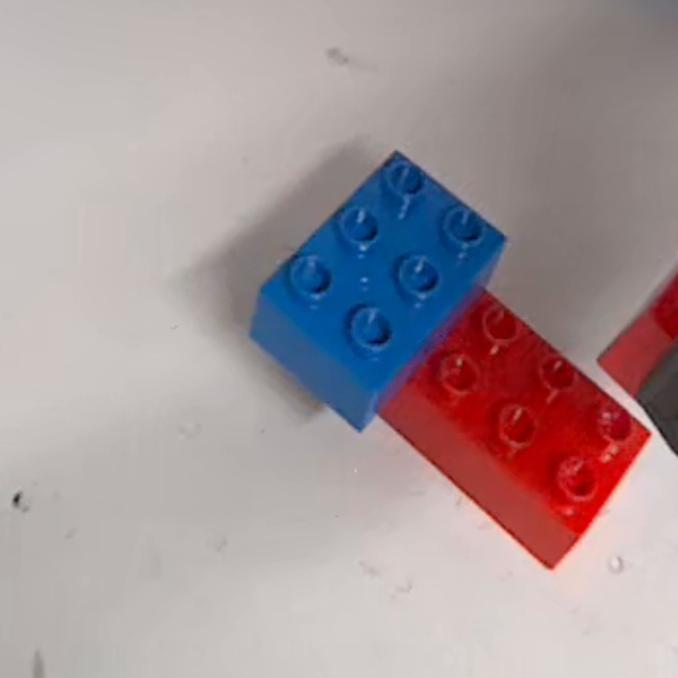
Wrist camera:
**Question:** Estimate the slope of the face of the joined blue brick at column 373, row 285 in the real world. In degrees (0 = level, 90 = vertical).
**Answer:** 8 degrees

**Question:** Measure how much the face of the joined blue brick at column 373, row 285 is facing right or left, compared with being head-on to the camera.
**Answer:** 13 degrees right

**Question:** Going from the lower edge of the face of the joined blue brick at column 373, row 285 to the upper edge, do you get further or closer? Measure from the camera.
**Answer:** further

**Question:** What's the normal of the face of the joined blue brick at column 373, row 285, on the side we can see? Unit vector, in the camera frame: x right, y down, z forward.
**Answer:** x=0.19, y=-0.33, z=-0.92

